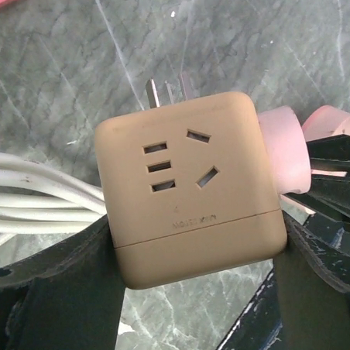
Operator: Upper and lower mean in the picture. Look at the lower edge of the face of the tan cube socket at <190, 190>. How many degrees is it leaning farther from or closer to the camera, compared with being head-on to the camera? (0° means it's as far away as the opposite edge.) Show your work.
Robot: Normal (right, down, forward): (-0.08, -0.09, -0.99)
Result: Closer to the camera by 3°
